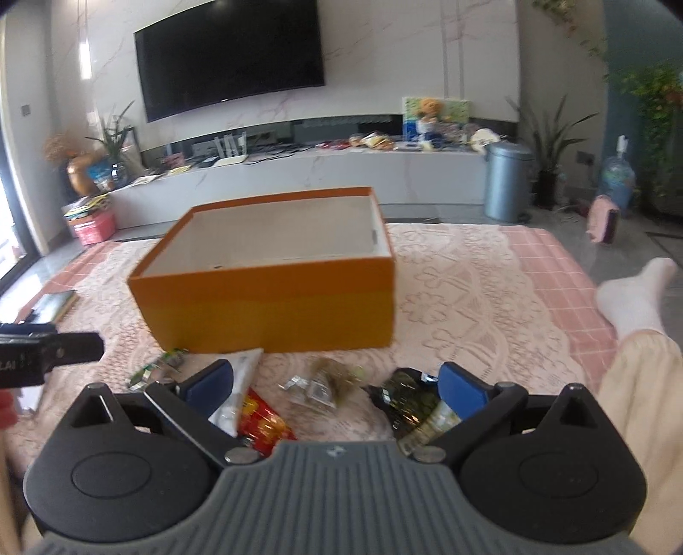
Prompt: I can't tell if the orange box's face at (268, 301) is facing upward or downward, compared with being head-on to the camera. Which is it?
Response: down

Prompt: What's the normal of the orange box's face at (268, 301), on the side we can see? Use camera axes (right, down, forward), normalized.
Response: x=0.01, y=0.56, z=-0.83

